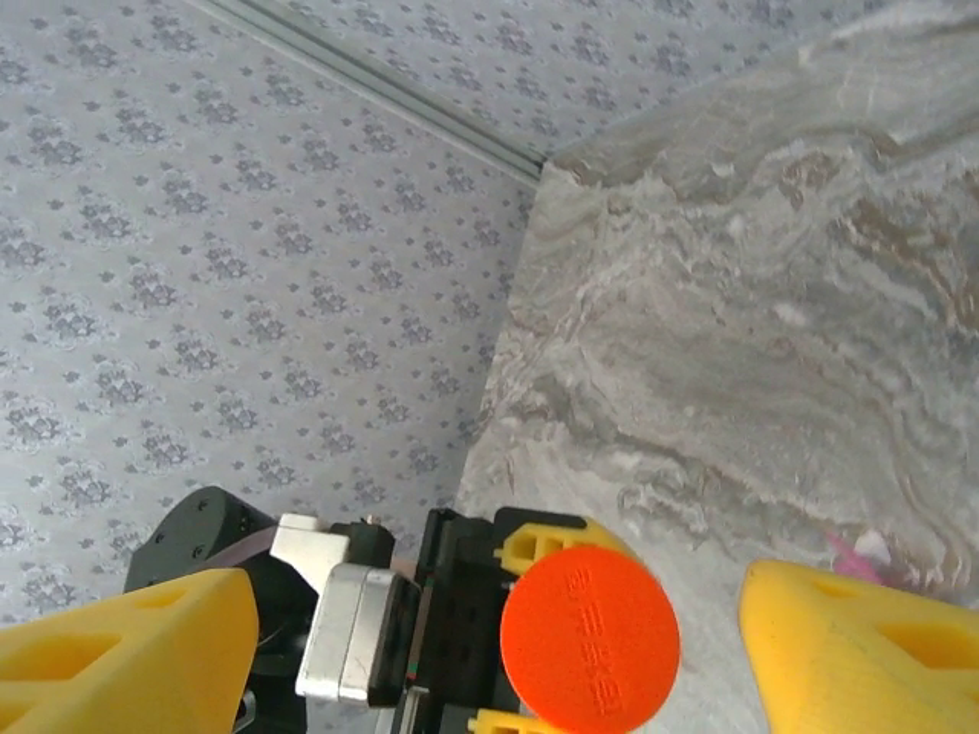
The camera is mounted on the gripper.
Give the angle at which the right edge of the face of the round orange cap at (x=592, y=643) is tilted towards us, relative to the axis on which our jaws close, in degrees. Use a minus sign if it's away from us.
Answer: 3
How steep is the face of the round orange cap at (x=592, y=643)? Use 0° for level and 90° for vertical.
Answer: 52 degrees
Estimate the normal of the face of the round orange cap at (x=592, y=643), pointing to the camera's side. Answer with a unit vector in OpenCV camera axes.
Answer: x=-0.07, y=-0.41, z=-0.91
